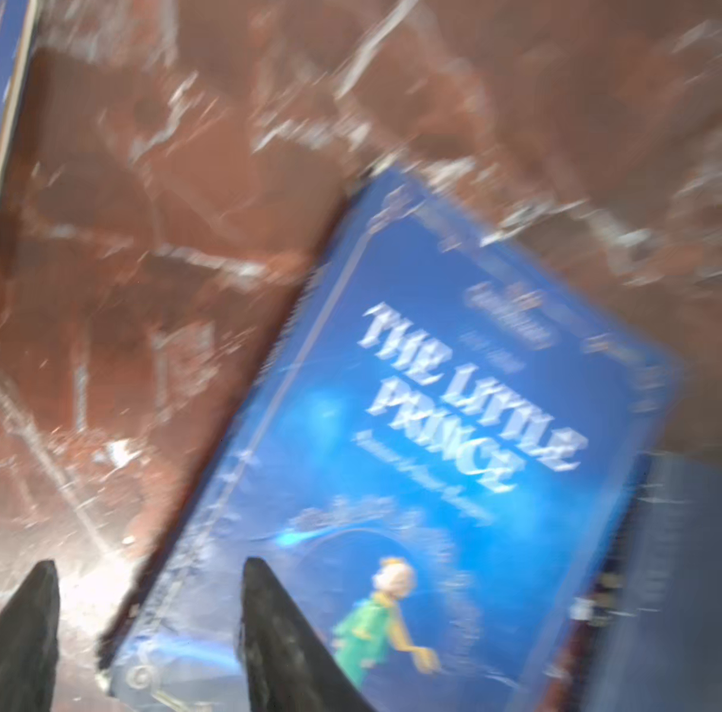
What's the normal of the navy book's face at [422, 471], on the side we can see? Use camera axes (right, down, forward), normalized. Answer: [0.51, 0.03, -0.86]
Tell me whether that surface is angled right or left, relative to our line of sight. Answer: right
